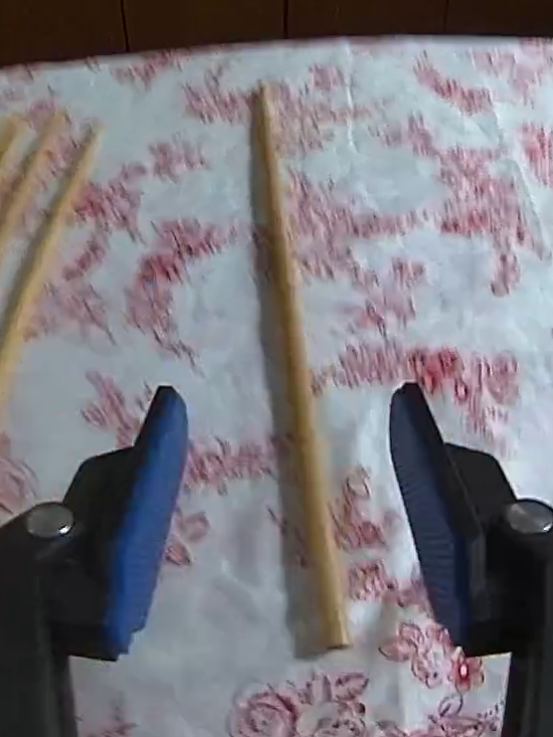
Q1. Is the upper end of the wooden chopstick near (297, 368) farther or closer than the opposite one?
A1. Farther

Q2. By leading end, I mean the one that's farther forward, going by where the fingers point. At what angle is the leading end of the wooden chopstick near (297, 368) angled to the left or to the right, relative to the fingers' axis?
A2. 7 deg to the left

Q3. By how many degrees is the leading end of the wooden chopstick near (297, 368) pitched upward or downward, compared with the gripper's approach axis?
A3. 30 deg upward

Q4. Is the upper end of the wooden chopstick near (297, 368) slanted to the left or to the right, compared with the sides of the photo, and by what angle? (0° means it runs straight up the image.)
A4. 8 deg to the left

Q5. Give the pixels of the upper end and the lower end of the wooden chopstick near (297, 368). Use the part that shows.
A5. (259, 85) and (336, 648)

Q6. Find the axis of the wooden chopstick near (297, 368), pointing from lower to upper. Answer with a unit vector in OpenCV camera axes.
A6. (-0.09, -0.82, 0.56)

